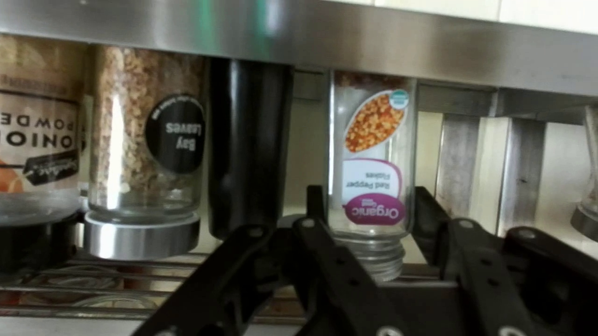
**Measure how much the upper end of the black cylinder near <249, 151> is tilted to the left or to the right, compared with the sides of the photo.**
To the right by 6 degrees

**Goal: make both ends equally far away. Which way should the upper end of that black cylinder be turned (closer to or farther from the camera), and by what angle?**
Turn it farther from the camera by 7 degrees

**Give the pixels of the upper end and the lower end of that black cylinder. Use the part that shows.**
<259, 61> and <240, 240>

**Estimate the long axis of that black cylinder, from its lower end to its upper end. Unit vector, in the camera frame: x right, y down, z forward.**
x=0.13, y=-0.98, z=-0.14

